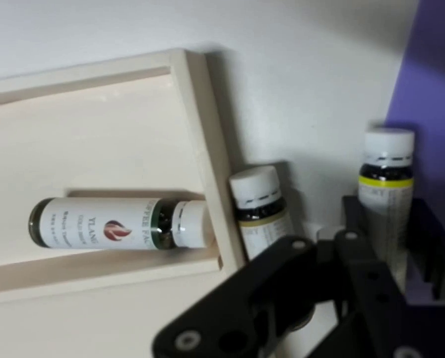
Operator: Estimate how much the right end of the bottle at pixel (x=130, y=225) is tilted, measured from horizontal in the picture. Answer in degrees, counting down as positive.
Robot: 0
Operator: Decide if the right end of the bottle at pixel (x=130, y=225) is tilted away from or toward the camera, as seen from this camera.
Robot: toward
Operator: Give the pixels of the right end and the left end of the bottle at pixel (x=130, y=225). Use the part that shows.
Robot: (x=214, y=225) and (x=28, y=224)
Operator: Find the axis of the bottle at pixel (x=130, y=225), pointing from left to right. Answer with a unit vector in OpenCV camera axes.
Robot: [0.97, 0.00, -0.26]
